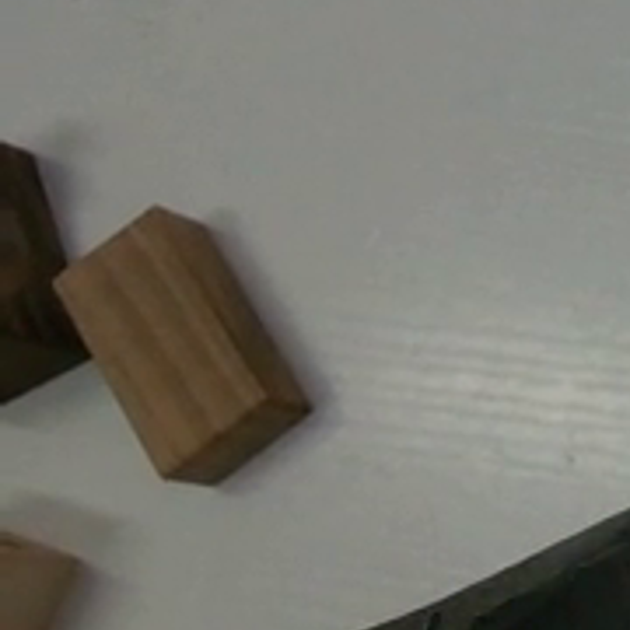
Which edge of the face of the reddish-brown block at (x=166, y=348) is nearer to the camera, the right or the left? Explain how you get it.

Normal (right, down, forward): (-0.58, -0.23, -0.78)
Result: right

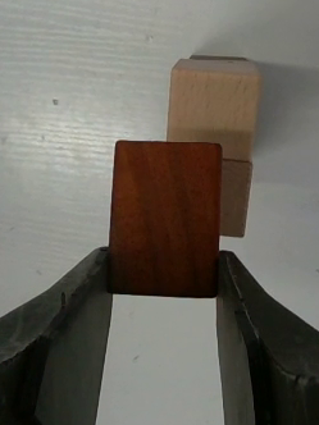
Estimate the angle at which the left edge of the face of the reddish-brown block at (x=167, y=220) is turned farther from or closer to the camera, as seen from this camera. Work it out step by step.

Normal (right, down, forward): (-0.08, -0.08, -0.99)
Result: 4° farther

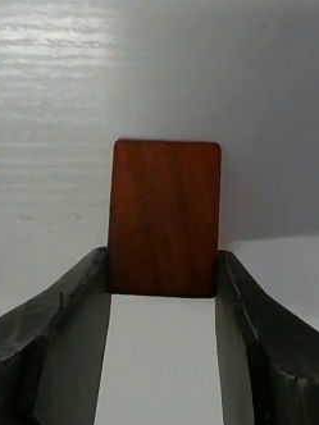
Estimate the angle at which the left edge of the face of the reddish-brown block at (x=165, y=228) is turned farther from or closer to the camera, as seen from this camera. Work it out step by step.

Normal (right, down, forward): (-0.06, 0.08, -1.00)
Result: 3° farther

